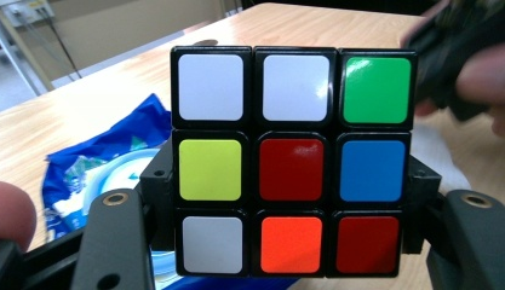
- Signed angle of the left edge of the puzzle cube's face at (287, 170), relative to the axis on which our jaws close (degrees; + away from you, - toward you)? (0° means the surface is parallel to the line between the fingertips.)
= 3
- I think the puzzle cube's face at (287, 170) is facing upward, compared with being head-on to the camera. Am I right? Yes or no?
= no
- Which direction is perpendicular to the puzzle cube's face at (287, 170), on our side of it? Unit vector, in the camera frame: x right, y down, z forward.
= [-0.04, 0.13, -0.99]
